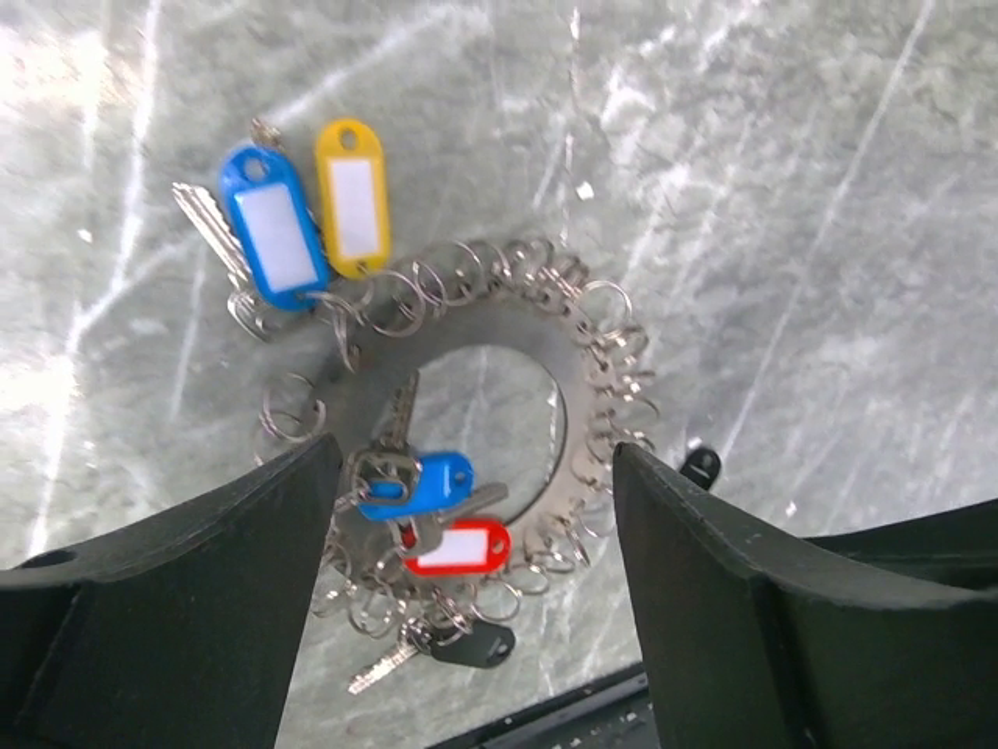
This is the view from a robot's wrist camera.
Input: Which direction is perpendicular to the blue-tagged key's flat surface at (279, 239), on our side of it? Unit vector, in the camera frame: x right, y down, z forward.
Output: [0.42, 0.32, -0.85]
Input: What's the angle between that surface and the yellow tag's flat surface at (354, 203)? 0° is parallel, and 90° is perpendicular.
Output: 3 degrees
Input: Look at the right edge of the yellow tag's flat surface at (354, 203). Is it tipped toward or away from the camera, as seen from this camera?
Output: away
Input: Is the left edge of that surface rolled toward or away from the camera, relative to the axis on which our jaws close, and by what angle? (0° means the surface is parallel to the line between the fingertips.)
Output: 29 degrees toward
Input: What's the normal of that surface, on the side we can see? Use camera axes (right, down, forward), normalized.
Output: [0.48, 0.30, -0.83]
